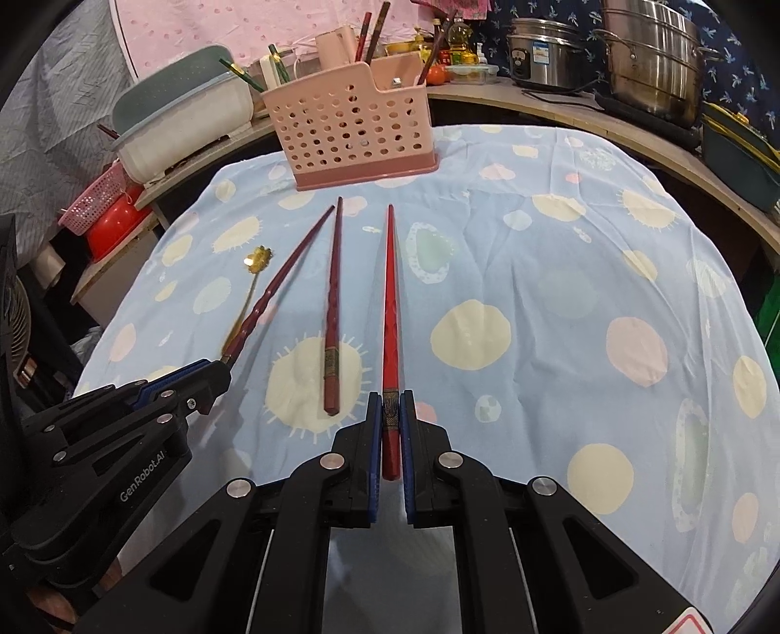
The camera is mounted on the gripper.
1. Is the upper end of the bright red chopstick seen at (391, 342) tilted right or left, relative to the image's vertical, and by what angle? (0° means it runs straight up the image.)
0 deg
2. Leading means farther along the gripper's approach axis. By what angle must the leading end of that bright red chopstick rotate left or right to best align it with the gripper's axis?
0 deg
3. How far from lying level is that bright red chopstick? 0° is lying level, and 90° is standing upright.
11 deg
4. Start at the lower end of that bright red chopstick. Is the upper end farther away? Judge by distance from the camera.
Yes
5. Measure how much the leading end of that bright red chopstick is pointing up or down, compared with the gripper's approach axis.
Up by 27 deg
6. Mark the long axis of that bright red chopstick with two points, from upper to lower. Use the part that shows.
(390, 205) and (391, 480)
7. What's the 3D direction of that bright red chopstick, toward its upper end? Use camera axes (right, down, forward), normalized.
x=0.00, y=-0.63, z=0.77
